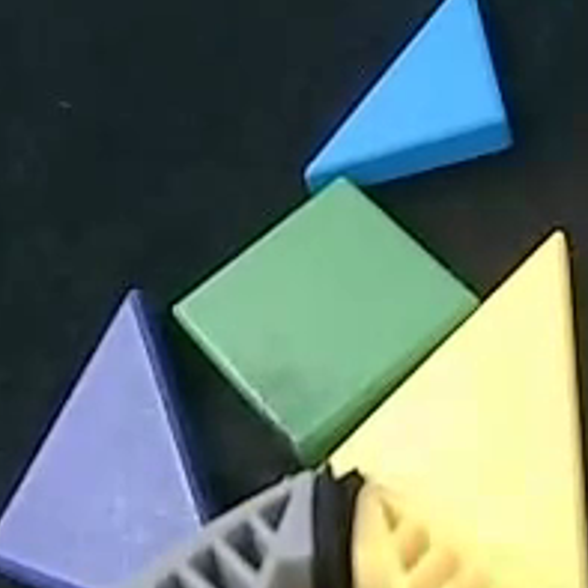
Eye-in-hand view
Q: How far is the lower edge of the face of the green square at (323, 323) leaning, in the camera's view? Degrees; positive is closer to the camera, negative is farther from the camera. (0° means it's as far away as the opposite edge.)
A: 30
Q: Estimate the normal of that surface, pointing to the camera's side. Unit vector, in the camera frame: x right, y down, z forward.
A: (-0.26, -0.50, -0.83)
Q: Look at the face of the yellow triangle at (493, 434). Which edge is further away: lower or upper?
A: The upper edge.
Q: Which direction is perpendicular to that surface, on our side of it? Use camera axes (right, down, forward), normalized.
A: (-0.25, -0.50, -0.83)
